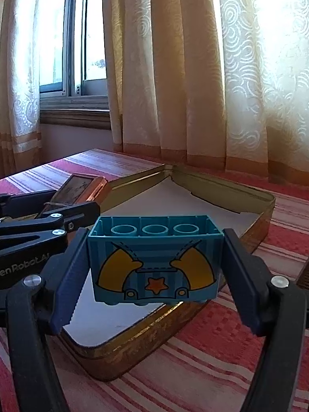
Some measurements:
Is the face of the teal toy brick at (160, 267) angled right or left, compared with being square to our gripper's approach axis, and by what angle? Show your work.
Normal (right, down, forward): x=0.03, y=0.16, z=-0.99
Fingers: x=0.00, y=-0.40, z=0.92
Result: 1 degree right.
